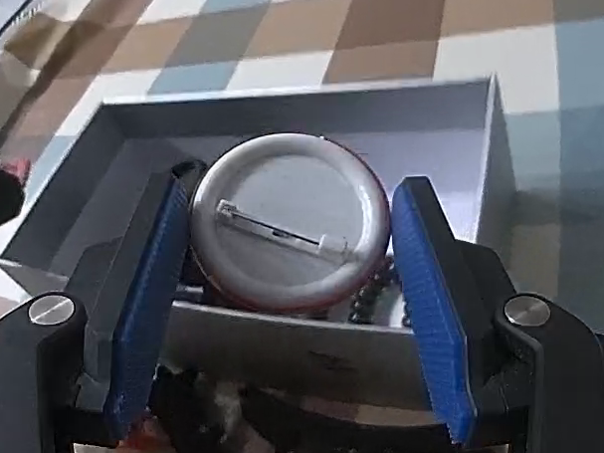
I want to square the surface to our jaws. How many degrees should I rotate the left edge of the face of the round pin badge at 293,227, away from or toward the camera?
turn it 2 deg toward the camera

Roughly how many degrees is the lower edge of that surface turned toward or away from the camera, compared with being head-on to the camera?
17 deg toward the camera

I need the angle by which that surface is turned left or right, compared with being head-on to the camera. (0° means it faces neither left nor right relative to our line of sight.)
2 deg left

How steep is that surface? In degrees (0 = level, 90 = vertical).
27 deg

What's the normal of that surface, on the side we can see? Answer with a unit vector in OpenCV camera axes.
[-0.02, -0.30, -0.95]

